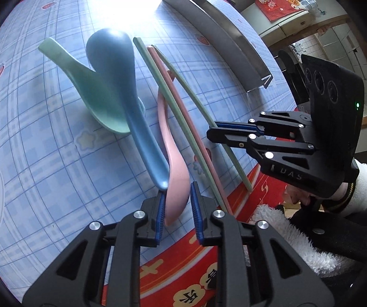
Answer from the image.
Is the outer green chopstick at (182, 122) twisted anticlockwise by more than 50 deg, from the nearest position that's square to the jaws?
Nope.
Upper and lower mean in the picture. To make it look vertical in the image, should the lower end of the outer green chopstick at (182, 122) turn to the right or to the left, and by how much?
Turn it to the left by 27 deg.
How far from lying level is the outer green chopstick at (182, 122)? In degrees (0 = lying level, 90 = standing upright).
5 deg.
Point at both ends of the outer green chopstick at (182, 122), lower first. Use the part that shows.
(225, 212) and (135, 37)
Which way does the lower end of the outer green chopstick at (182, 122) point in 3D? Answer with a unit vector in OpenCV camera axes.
x=0.45, y=0.86, z=0.25
